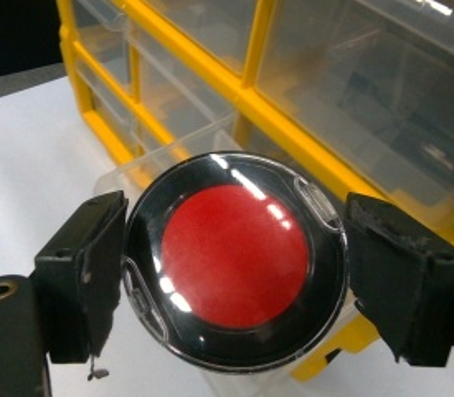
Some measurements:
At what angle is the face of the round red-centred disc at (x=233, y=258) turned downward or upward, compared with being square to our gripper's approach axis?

up by 39 degrees

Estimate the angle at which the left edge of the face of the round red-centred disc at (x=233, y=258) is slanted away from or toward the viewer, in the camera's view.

toward by 4 degrees

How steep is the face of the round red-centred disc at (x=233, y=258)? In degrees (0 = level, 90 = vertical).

16 degrees

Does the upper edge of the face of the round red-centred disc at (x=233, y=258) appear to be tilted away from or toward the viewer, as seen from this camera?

away

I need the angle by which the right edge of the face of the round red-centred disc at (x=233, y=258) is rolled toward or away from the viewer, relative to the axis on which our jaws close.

toward by 2 degrees

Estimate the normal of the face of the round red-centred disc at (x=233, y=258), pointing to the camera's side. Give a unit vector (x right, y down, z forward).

[0.05, -0.37, -0.93]

